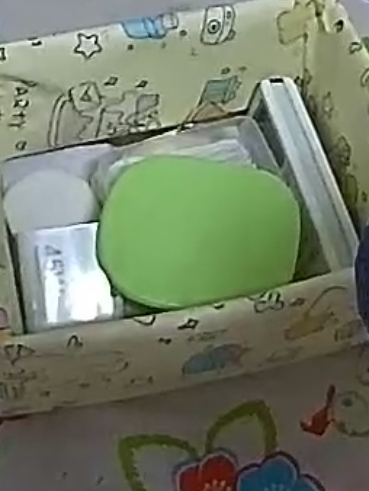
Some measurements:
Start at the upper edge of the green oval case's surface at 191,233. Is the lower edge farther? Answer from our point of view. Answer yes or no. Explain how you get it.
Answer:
Normal (right, down, forward): x=0.11, y=-0.27, z=-0.95
Result: No.
